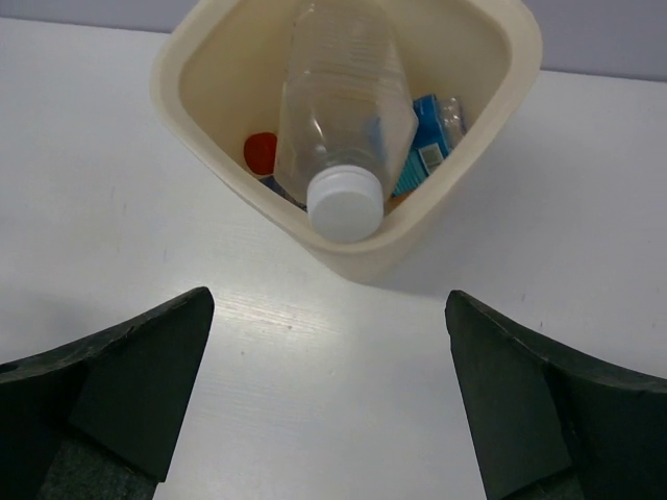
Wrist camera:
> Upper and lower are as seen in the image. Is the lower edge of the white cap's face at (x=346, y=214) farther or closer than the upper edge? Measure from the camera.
Farther
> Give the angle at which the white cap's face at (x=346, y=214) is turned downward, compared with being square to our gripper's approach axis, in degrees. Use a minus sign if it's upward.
-4
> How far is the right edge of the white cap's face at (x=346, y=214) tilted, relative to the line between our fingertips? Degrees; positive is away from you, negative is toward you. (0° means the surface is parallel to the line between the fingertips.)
0
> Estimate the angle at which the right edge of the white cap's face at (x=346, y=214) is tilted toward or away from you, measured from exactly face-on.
0°
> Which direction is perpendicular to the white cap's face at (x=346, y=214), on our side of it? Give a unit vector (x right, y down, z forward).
(-0.02, 0.73, -0.69)
